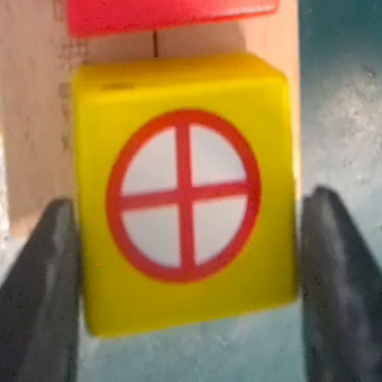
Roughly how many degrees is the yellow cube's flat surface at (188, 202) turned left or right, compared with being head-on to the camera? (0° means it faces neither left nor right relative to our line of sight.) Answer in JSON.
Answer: {"direction": "right", "degrees": 10}
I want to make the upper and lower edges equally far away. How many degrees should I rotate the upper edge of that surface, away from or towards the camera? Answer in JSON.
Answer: {"turn": "away", "degrees": 27}
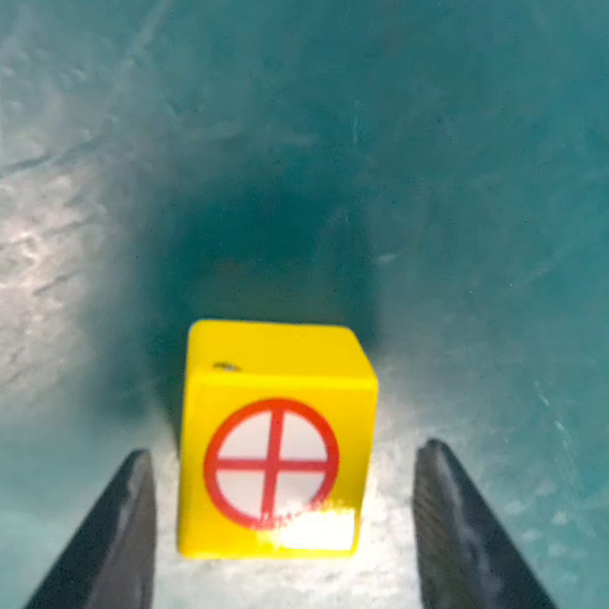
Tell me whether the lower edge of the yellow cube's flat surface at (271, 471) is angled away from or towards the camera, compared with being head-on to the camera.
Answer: Away.
